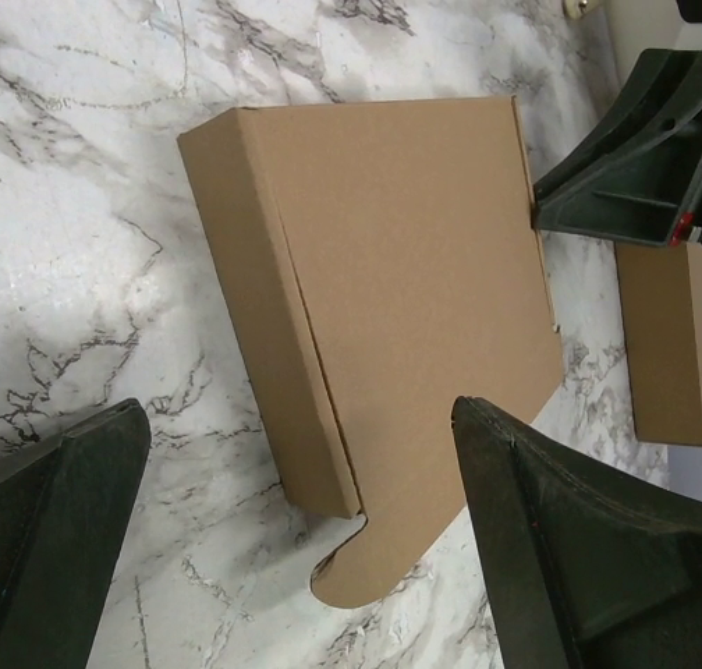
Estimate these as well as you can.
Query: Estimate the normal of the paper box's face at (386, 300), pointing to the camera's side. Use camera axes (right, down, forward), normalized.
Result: x=0.76, y=-0.06, z=-0.64
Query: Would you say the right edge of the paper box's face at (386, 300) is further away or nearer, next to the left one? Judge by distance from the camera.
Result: further away
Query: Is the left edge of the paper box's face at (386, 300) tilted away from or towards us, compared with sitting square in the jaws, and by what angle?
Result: towards us by 47 deg
